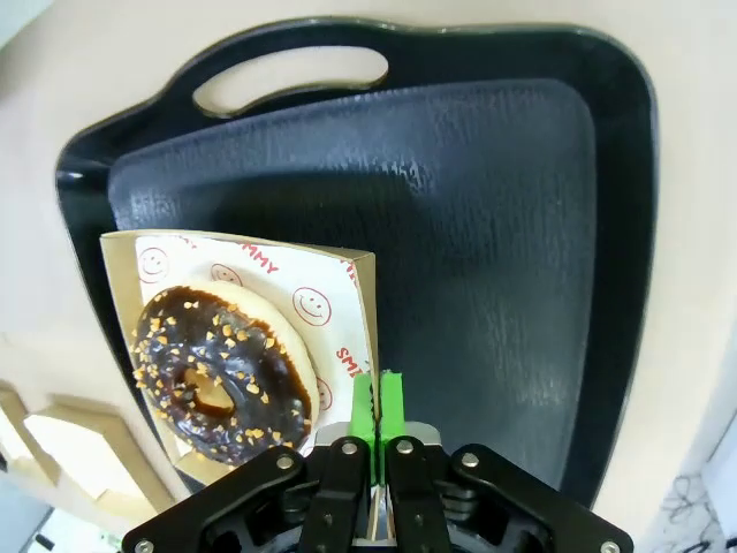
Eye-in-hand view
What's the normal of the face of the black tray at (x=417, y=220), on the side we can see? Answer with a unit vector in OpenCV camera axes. (-0.18, 0.41, -0.90)
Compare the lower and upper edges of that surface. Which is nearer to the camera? The upper edge
